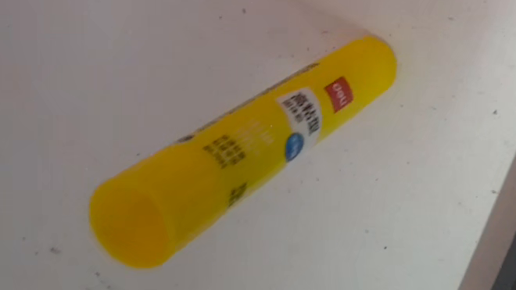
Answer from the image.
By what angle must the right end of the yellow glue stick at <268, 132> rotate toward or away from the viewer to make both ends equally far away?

turn it 39 degrees toward the viewer

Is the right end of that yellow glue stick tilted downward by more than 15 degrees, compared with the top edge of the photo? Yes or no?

no

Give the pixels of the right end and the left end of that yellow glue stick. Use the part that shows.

<391, 49> and <100, 246>

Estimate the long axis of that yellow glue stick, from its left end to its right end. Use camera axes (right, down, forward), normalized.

[0.66, -0.46, 0.59]

